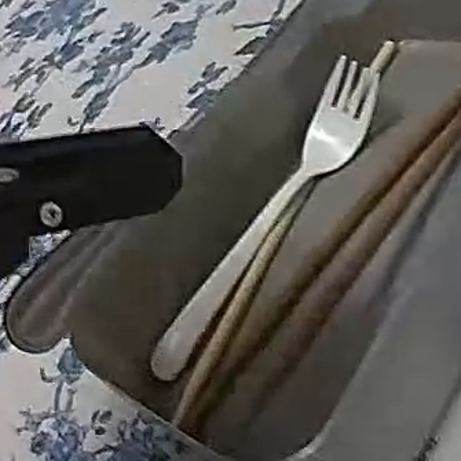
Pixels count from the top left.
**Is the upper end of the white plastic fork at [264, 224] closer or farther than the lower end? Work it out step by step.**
Ends: upper [381, 75]; lower [155, 377]
Axis, lower to upper (right, down, forward): [0.61, -0.77, 0.17]
Result: farther

